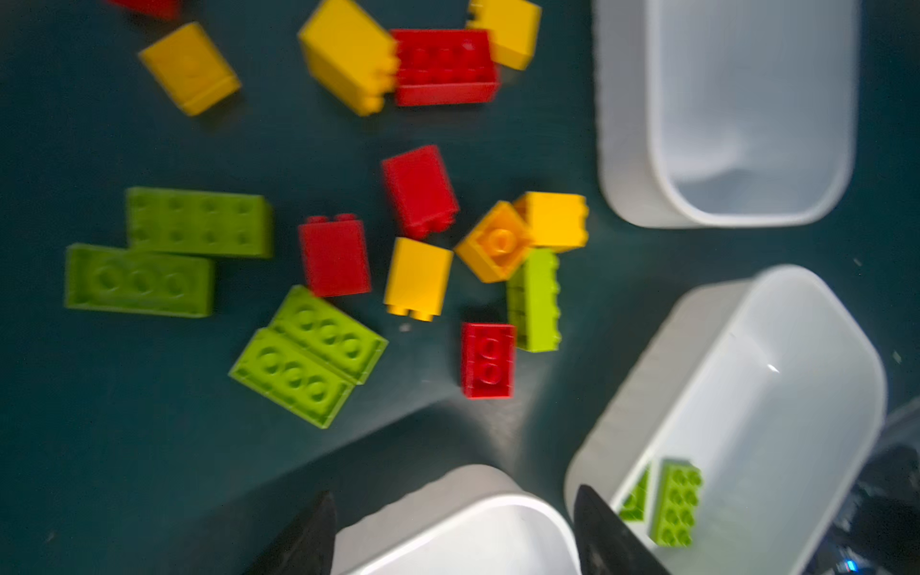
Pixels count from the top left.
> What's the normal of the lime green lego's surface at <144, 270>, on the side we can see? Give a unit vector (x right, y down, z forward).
[0.19, 0.03, -0.98]
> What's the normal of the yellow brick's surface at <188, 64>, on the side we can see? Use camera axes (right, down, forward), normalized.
[0.25, 0.00, -0.97]
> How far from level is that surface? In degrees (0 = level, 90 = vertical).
2°
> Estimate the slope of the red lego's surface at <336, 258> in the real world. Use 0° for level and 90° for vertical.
3°
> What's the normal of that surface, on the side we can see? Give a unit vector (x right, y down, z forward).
[0.18, 0.02, -0.98]
